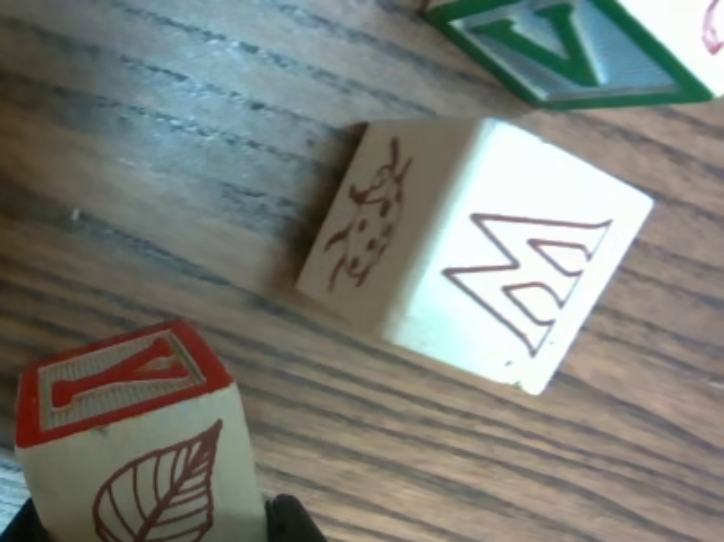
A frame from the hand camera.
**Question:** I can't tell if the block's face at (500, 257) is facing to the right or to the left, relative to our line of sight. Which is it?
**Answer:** To the right

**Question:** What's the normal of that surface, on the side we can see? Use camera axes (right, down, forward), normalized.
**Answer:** (0.45, 0.20, -0.87)

